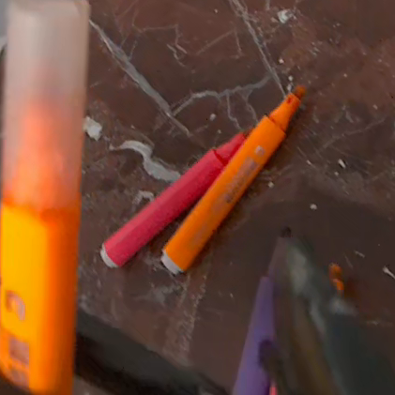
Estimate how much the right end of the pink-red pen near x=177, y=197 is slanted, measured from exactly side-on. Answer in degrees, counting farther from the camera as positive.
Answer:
-23
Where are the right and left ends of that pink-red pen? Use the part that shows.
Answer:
x=245, y=134 and x=104, y=262
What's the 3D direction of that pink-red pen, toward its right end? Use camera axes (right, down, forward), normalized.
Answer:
x=0.73, y=-0.58, z=-0.36
